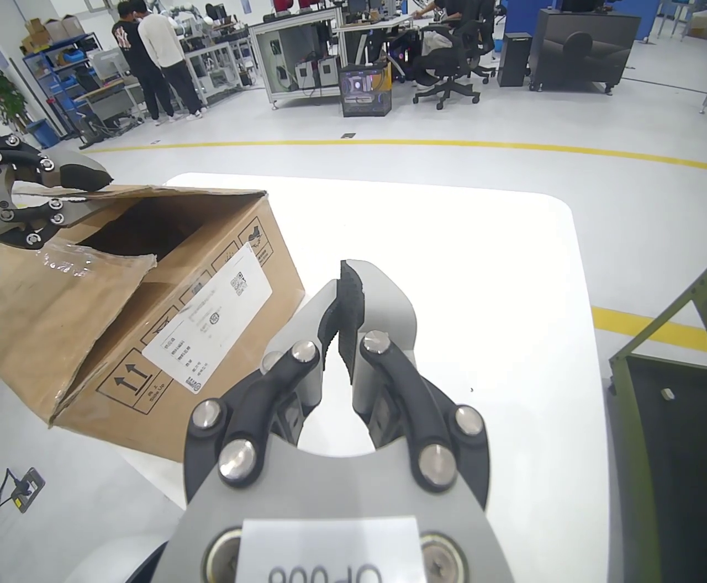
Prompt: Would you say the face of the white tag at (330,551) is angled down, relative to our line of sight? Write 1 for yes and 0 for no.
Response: 0

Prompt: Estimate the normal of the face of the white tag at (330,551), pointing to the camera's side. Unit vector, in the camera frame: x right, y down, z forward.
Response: [0.02, -0.84, -0.55]

